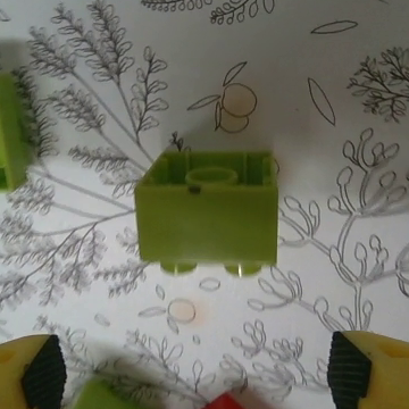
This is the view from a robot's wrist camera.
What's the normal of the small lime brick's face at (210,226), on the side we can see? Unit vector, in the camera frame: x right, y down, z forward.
(-0.11, 0.37, -0.92)
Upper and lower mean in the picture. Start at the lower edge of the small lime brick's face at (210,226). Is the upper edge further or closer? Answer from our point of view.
Closer
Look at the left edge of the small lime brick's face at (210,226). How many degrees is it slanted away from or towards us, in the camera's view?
6 deg away from us
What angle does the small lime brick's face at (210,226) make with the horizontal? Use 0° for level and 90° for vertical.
1 deg
